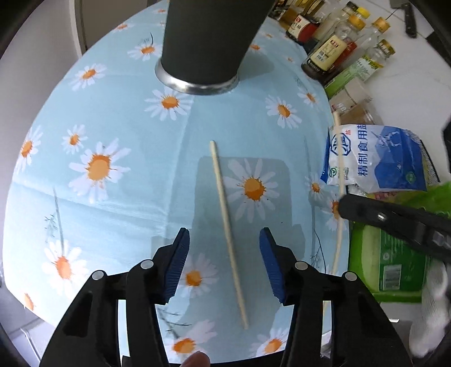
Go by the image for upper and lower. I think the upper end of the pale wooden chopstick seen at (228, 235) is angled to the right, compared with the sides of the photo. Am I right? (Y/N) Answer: N
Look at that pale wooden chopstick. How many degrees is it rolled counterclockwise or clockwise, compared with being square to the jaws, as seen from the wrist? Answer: 11° counterclockwise.
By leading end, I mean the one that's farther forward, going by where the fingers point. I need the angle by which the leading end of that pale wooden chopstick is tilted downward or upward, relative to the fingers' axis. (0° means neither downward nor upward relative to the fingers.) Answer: 62° upward.
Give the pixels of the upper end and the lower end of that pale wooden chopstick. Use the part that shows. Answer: (212, 140) and (245, 329)
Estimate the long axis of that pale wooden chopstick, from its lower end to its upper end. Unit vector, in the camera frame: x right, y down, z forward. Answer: x=-0.17, y=-0.96, z=0.24
